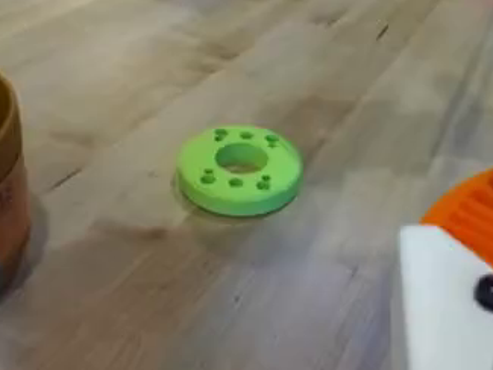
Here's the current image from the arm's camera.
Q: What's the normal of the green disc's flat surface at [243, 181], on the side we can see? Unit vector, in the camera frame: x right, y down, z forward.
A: [0.03, -0.75, -0.66]
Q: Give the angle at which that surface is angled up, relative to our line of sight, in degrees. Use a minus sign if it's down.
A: 49
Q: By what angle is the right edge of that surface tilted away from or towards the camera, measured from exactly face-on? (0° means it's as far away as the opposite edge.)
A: 3° away
